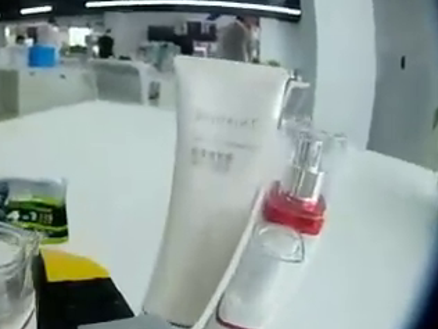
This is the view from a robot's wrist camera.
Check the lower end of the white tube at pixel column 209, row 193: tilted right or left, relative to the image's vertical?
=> Left
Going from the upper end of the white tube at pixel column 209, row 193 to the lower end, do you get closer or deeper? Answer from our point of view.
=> Deeper
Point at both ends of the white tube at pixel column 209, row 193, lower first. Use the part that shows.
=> column 170, row 325 and column 218, row 55
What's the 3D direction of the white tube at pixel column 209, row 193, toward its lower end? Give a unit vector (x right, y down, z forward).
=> x=-0.12, y=0.97, z=0.23
